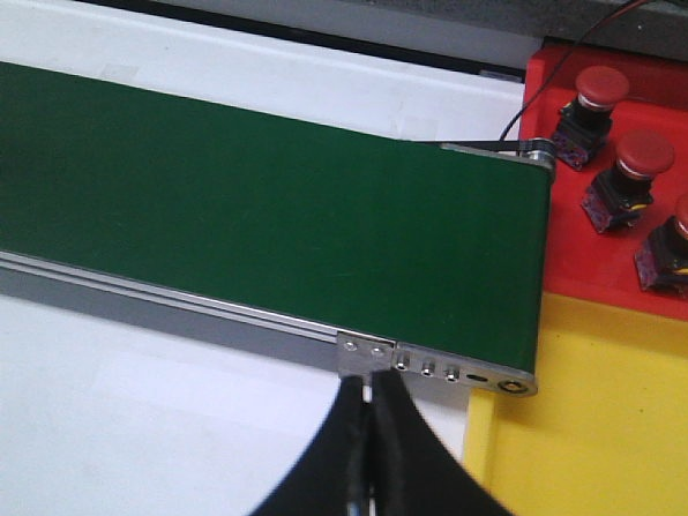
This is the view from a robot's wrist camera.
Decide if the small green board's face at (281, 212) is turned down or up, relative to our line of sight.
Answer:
up
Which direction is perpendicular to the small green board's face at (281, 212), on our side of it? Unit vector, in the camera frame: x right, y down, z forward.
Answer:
[-0.01, -0.53, -0.85]
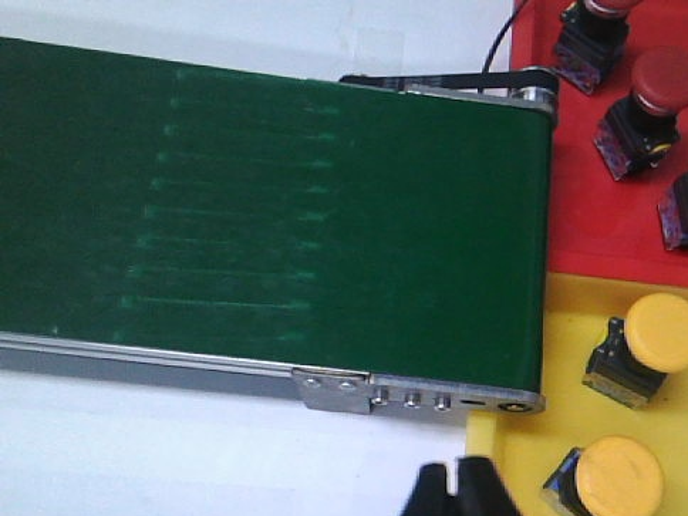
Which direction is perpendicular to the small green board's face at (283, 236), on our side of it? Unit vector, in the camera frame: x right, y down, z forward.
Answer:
[-0.04, -0.40, -0.92]
